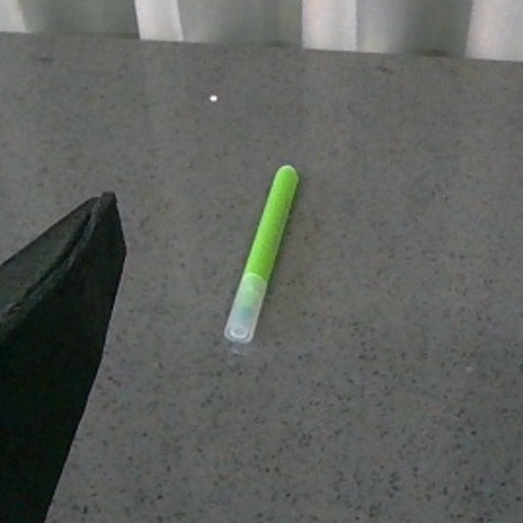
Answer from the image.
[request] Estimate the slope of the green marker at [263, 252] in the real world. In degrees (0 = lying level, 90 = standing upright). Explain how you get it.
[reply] Ends: lower [235, 343]; upper [289, 166]
Axis, upper to lower (right, down, forward): [-0.22, 0.74, -0.63]
Up: [-0.04, -0.70, -0.71]
Result: 4 degrees.
